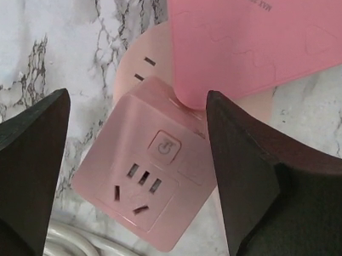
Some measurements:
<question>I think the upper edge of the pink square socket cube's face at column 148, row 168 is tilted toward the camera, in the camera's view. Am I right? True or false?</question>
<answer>true</answer>
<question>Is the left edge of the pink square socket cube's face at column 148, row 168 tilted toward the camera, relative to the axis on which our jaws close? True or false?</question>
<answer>false</answer>
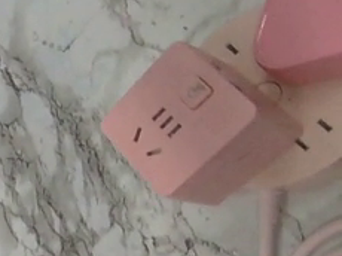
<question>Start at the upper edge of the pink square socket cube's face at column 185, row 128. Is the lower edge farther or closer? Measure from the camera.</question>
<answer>closer</answer>
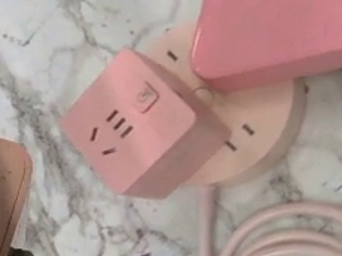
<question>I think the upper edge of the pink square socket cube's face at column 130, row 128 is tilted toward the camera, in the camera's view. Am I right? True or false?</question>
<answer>false</answer>
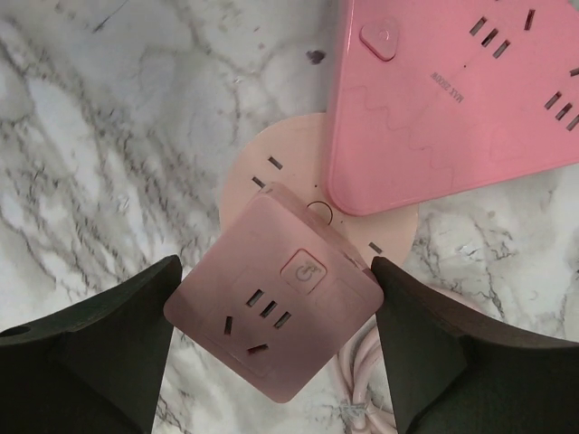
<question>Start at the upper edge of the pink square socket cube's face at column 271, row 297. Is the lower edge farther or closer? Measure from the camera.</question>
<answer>farther</answer>
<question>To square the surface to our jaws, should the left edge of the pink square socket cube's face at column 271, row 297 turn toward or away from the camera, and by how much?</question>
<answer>turn it toward the camera by 1°</answer>
